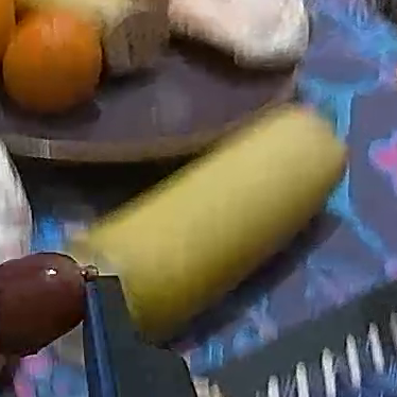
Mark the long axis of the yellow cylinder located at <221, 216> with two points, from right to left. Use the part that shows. <330, 123> and <108, 306>
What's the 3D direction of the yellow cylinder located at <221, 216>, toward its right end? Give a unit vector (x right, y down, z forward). [0.62, -0.47, 0.63]
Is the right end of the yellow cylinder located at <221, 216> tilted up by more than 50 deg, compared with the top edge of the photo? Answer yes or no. No
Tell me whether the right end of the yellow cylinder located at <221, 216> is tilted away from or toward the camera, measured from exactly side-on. Away from the camera
